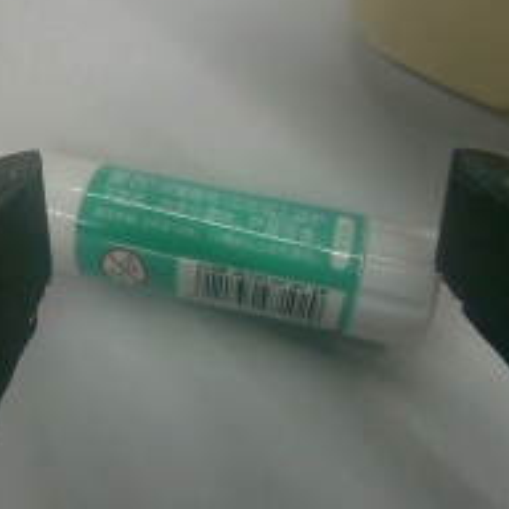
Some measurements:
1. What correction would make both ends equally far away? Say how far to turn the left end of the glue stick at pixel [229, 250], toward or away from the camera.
turn it 8° toward the camera
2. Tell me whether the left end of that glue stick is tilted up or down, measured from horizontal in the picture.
up
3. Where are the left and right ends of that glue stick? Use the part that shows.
[29, 206] and [438, 296]
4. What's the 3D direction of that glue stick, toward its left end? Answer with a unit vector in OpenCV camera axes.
(-0.97, -0.21, 0.09)
